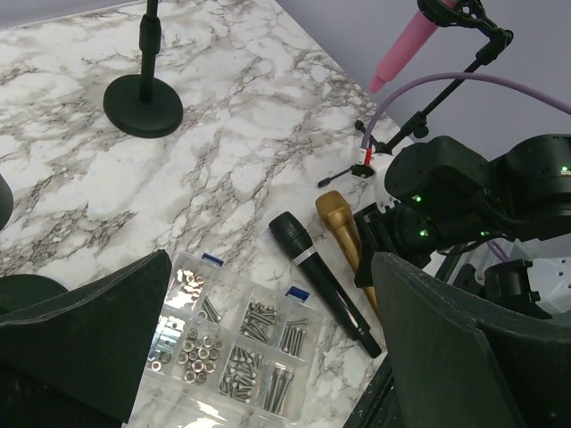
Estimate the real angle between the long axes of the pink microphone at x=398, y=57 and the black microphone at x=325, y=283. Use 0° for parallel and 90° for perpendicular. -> 87°
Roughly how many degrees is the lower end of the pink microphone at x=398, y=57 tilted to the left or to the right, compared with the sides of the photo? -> left by 38°
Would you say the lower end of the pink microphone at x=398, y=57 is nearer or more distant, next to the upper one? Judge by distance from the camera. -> more distant
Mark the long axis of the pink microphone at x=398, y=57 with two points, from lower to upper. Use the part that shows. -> x=370, y=91 and x=428, y=18
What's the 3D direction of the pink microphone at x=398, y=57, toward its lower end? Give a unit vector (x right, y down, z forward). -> x=-0.31, y=0.35, z=0.88
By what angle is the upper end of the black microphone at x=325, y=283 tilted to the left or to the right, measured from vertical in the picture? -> left by 36°
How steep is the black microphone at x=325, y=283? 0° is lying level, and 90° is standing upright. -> 5°
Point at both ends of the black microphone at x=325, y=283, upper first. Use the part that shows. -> x=277, y=217 and x=377, y=356
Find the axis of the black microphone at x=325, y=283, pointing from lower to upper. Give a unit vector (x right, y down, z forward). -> x=-0.58, y=-0.81, z=0.05
